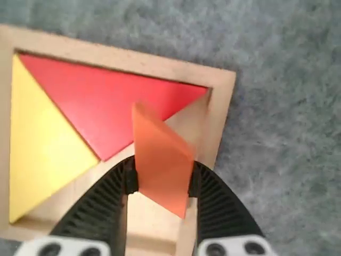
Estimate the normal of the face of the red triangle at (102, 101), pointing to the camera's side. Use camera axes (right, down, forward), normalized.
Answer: (-0.05, 0.23, -0.97)
